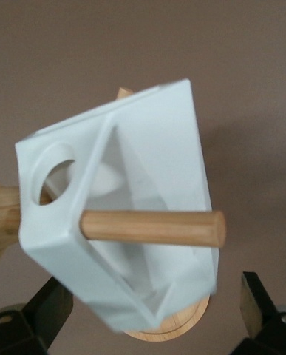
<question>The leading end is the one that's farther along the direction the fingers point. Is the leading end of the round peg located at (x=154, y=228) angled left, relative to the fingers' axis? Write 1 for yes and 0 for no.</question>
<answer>1</answer>
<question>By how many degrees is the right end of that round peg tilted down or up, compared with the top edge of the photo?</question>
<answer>Down by 2 degrees.</answer>
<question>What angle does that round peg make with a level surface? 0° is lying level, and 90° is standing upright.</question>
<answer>23 degrees.</answer>
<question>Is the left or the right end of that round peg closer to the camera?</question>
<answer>Right.</answer>
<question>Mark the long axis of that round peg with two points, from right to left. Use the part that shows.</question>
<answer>(x=226, y=231) and (x=80, y=225)</answer>
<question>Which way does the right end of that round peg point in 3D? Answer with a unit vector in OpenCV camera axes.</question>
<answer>(0.85, -0.04, -0.52)</answer>
